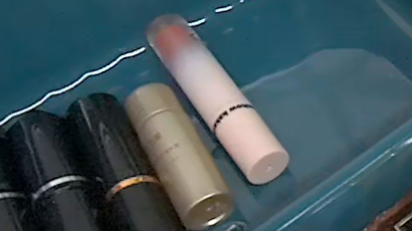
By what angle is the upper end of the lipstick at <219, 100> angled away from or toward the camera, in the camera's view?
away by 40°
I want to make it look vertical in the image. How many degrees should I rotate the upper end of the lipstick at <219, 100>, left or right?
turn it right by 36°
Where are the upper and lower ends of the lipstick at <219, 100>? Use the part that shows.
<158, 17> and <275, 178>
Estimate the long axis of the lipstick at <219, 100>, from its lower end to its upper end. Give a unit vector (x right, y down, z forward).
(-0.43, -0.64, 0.63)
